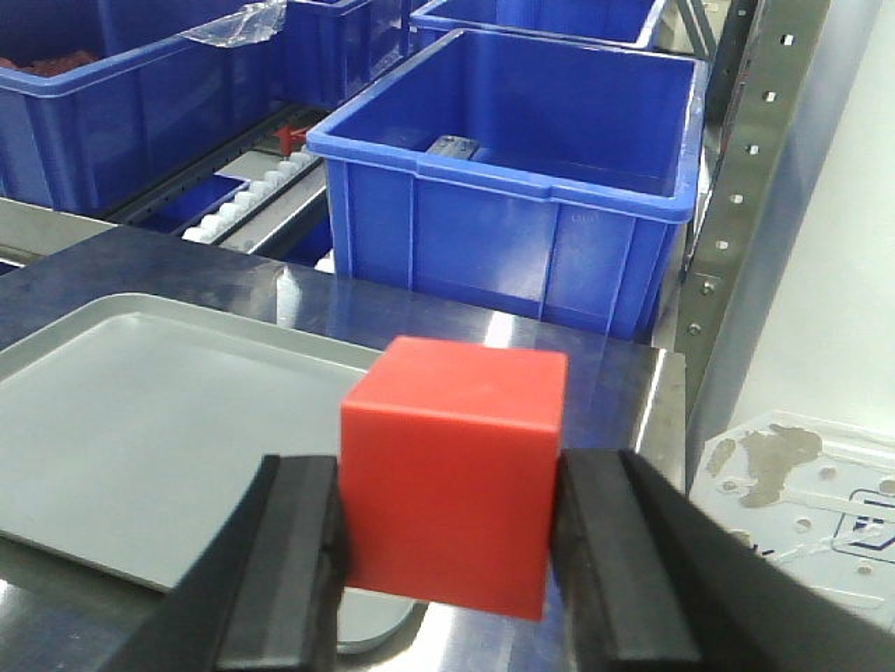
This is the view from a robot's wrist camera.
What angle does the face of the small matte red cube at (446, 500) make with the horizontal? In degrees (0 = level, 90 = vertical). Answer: 77°
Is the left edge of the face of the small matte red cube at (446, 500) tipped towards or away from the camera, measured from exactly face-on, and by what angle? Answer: 8° away from the camera
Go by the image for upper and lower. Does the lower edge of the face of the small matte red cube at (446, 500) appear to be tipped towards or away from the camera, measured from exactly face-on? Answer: Away from the camera
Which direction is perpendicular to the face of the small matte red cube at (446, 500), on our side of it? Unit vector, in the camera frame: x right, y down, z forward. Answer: (-0.12, 0.29, -0.95)
